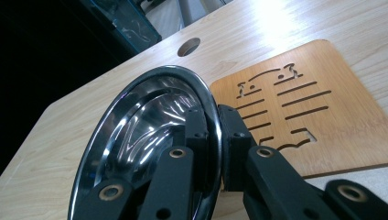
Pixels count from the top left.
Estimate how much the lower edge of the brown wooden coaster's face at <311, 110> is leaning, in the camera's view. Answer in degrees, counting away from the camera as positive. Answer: -34
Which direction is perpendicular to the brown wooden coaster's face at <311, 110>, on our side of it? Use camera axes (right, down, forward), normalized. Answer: x=-0.51, y=-0.56, z=-0.65
